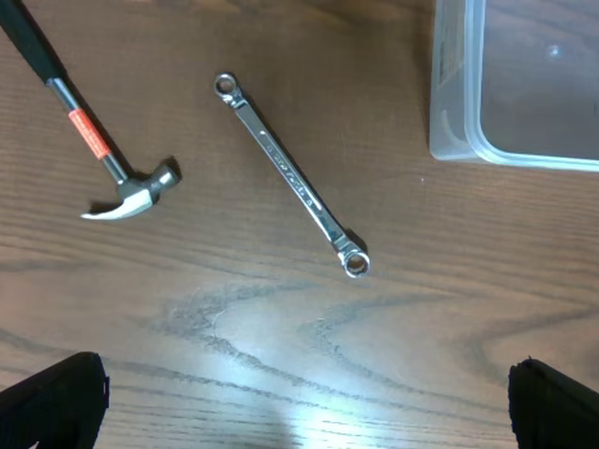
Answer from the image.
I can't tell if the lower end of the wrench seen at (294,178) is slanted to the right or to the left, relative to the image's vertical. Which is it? right
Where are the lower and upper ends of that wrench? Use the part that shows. (365,274) and (218,75)
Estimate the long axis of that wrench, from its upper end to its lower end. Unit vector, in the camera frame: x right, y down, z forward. x=0.60, y=0.80, z=0.06
